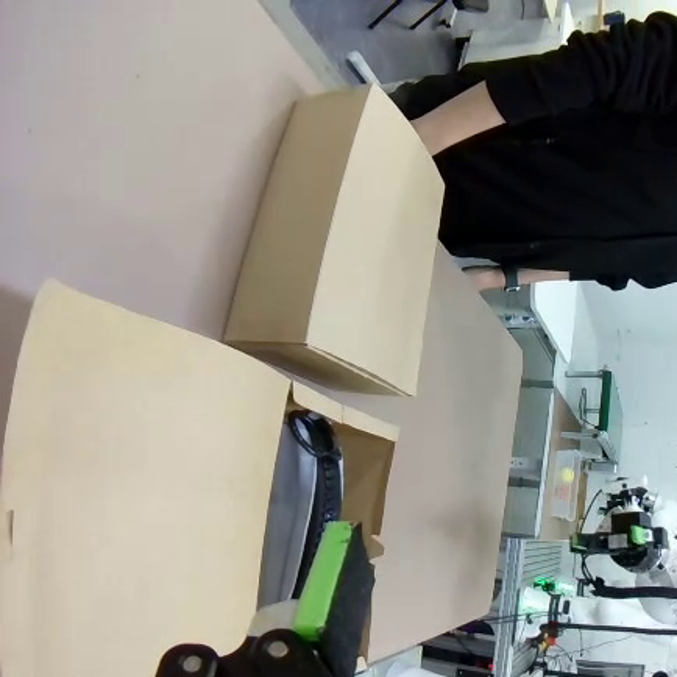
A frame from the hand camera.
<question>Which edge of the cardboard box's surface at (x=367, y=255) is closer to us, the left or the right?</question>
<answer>Left.</answer>
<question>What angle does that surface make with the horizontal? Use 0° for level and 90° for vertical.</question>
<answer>2°.</answer>
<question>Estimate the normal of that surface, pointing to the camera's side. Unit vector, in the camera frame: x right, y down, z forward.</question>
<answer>(0.81, 0.02, -0.58)</answer>
